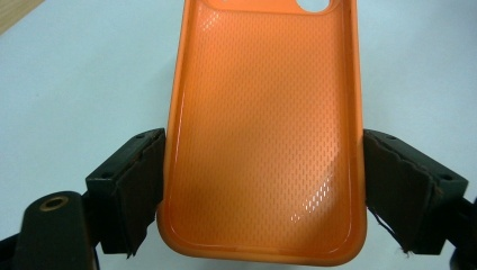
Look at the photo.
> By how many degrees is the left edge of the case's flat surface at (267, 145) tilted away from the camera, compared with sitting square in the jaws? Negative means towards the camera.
2
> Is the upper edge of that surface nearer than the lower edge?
No
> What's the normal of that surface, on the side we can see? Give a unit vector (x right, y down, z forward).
x=-0.04, y=-0.21, z=-0.98
